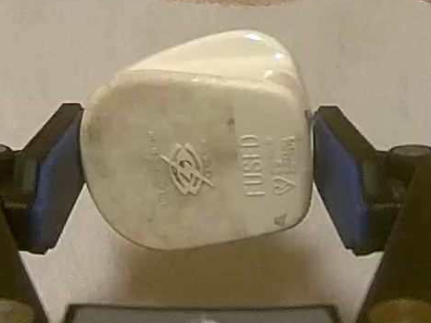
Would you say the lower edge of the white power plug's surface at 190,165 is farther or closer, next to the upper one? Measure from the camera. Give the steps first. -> Normal (right, down, forward): [-0.13, 0.42, -0.90]
Result: Farther
